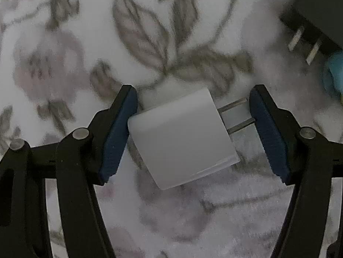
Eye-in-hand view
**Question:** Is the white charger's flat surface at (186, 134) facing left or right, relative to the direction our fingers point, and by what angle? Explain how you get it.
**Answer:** Normal (right, down, forward): x=0.02, y=0.01, z=-1.00
Fingers: x=0.07, y=-0.64, z=0.76
Result: 6 degrees right

